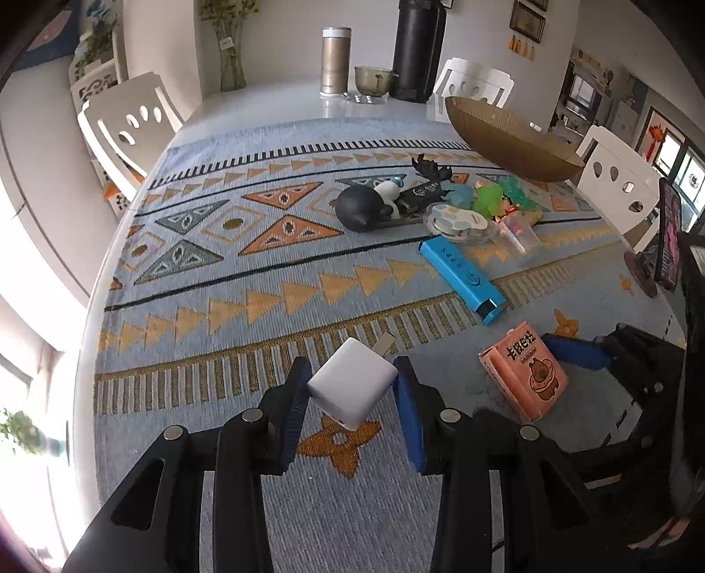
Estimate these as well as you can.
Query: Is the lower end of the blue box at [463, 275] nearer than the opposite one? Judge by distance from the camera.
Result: Yes.
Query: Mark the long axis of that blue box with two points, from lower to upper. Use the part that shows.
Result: [498, 315] and [426, 237]
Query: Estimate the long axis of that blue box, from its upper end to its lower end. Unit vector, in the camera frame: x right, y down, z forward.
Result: [0.50, 0.71, -0.50]
